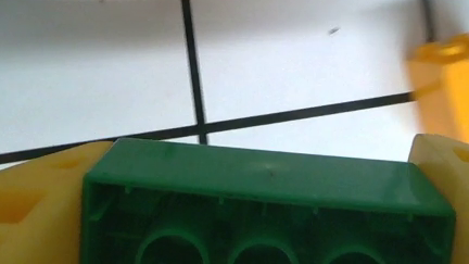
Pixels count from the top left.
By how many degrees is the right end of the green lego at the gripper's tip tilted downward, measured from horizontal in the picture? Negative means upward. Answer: 2
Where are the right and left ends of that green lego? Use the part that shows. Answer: (454, 213) and (80, 200)
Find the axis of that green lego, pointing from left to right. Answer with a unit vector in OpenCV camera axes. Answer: (1.00, 0.04, -0.04)
